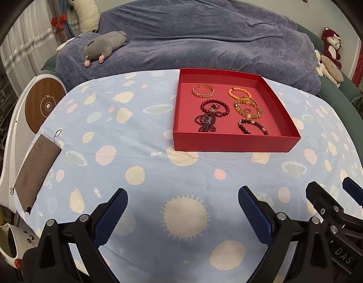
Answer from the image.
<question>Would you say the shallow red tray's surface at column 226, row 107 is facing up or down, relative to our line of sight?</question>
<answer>up</answer>
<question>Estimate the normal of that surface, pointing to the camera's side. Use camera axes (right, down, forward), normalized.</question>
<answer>(-0.04, -0.60, -0.80)</answer>
